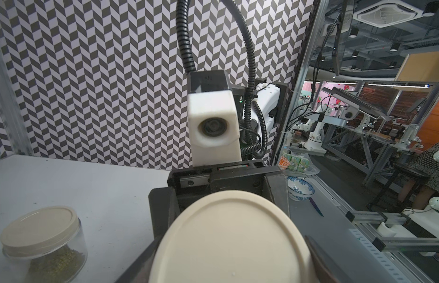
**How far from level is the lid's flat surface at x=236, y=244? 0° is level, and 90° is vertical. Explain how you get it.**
Normal (right, down, forward): [0.03, -0.58, -0.81]
Up: [0.16, -0.92, -0.34]
Result: 35 deg

